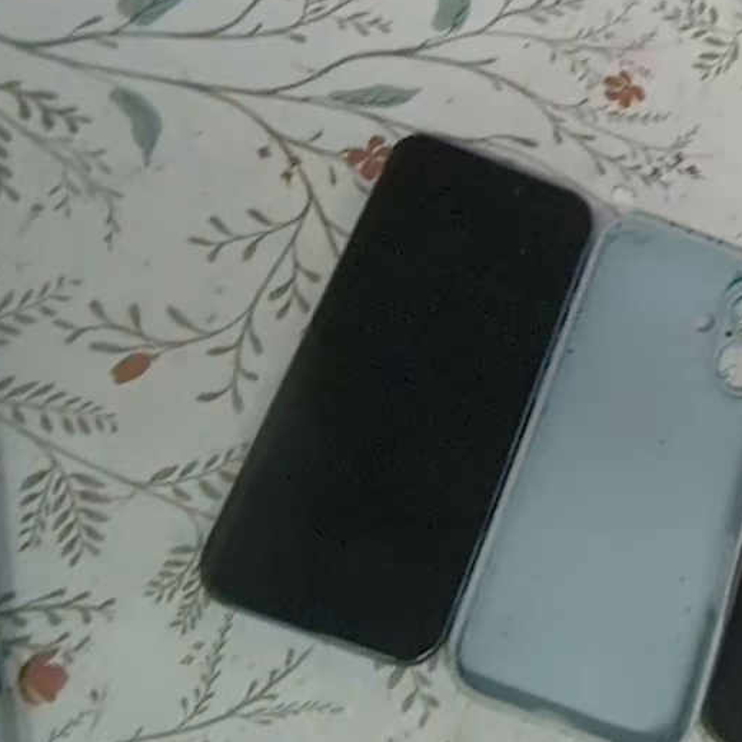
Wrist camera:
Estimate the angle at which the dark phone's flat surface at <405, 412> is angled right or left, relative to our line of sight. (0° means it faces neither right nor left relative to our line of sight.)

6° left.

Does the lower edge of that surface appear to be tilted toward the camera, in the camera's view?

Yep.

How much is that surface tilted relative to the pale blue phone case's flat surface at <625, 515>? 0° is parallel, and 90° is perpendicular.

2°.

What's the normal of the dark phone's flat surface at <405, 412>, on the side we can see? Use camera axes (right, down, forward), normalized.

(-0.12, -0.26, -0.96)

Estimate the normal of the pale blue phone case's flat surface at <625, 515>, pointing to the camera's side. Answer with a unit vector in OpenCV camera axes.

(-0.09, -0.26, -0.96)

